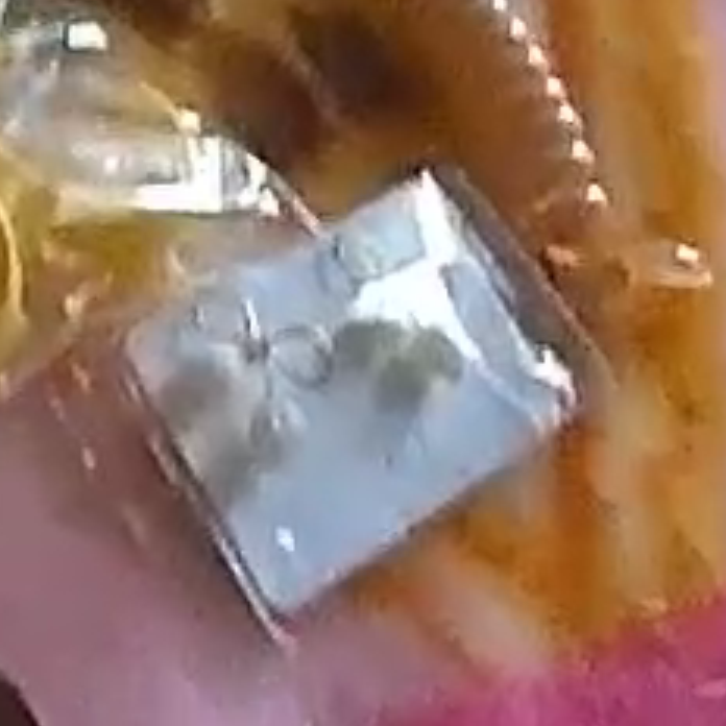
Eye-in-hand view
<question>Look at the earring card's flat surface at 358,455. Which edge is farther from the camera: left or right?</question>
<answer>The right edge.</answer>
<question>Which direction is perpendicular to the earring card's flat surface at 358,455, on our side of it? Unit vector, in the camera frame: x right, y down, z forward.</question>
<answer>x=0.57, y=-0.33, z=-0.75</answer>
